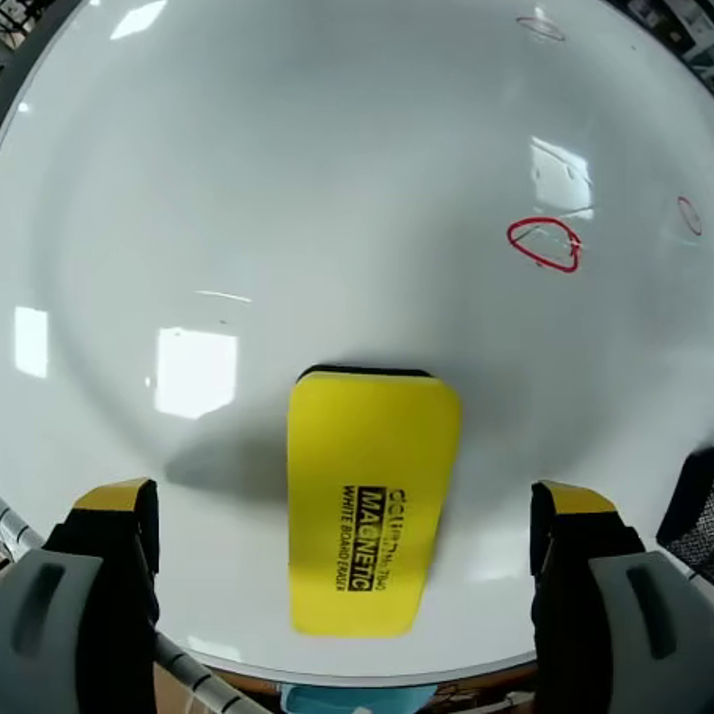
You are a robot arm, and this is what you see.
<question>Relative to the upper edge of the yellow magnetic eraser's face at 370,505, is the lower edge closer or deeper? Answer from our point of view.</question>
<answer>deeper</answer>
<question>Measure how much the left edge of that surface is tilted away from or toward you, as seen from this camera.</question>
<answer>toward by 5 deg</answer>
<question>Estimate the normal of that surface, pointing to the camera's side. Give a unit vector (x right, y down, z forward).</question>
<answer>x=0.03, y=0.08, z=-1.00</answer>
